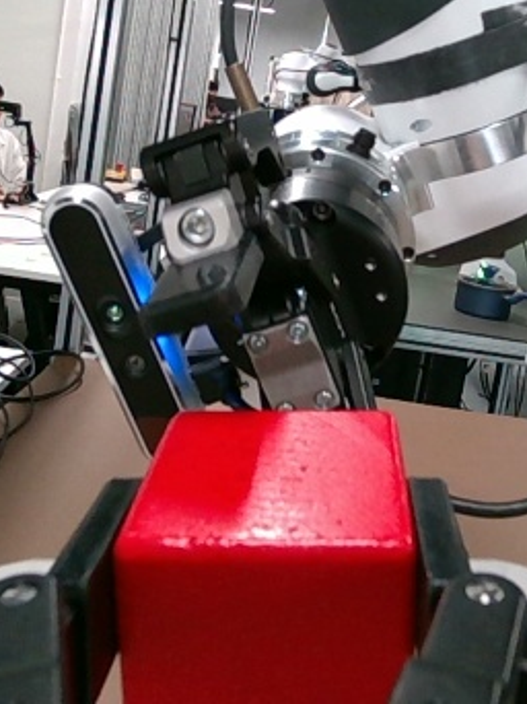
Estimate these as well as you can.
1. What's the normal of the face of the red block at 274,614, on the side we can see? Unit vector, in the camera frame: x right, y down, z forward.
[-0.10, 0.30, -0.95]
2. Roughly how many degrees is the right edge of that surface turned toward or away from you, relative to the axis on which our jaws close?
2° toward
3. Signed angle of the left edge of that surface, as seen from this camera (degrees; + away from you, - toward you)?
6
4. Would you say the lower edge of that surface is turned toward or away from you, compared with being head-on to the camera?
Away
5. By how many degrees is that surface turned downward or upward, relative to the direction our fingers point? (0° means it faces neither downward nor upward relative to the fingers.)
3° down
